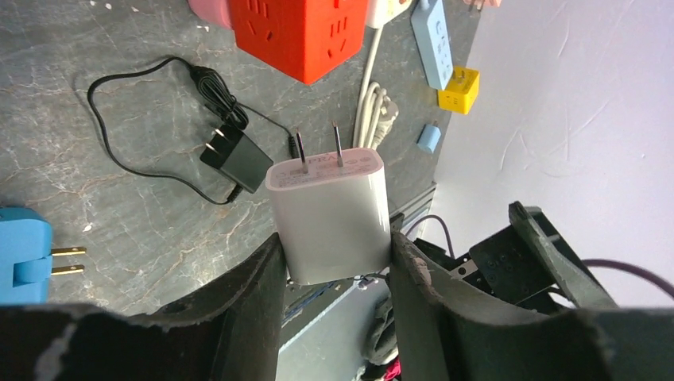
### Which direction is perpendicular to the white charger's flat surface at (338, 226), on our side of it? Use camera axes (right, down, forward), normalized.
x=0.14, y=0.42, z=-0.90

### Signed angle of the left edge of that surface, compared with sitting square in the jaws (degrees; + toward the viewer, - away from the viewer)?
8

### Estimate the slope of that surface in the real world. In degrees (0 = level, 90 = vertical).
47°

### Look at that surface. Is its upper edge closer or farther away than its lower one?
closer

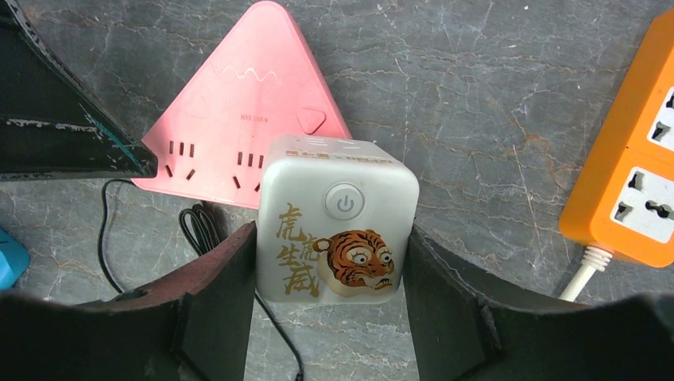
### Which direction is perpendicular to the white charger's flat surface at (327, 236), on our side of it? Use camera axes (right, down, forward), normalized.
x=0.10, y=0.18, z=-0.98

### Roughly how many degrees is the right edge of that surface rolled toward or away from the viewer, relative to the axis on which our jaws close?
away from the viewer by 5°

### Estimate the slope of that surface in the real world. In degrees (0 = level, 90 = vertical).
15°

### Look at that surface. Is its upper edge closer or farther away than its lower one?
closer

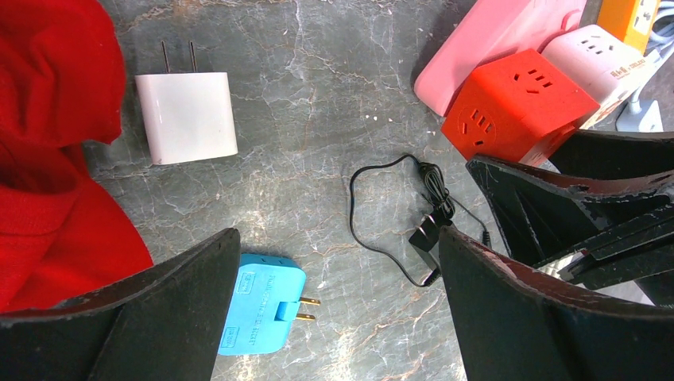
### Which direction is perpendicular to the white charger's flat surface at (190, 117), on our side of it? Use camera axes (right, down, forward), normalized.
x=0.51, y=0.22, z=-0.83

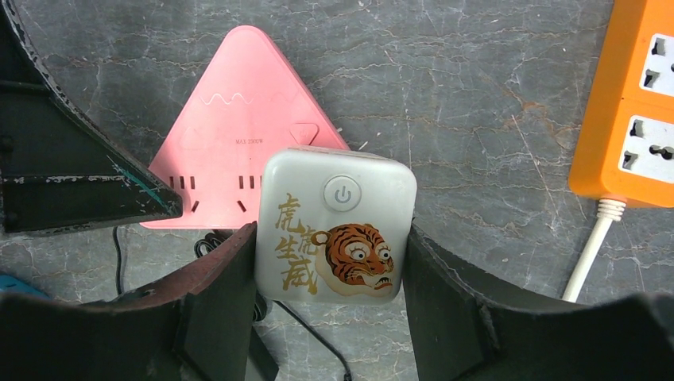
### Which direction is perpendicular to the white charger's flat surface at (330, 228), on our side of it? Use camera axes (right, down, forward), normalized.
x=0.05, y=0.07, z=-1.00

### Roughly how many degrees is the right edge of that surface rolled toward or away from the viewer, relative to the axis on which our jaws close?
away from the viewer by 3°

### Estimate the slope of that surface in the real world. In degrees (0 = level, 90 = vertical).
7°

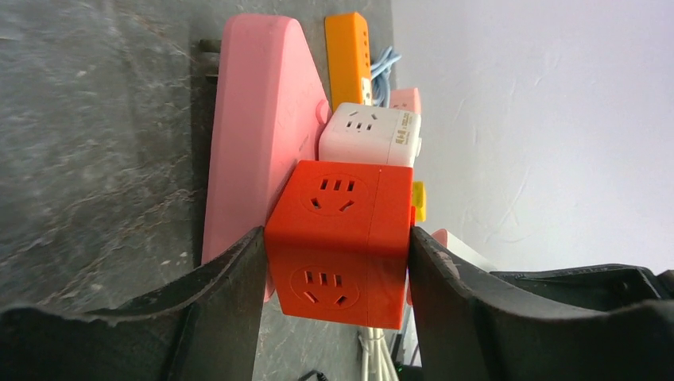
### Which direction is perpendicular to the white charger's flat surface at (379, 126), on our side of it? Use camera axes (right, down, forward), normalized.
x=0.03, y=-0.70, z=-0.71

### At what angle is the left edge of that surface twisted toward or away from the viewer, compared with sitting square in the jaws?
toward the viewer by 2°

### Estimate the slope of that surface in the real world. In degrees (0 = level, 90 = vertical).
74°

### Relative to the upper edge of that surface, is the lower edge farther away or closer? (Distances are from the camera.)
closer

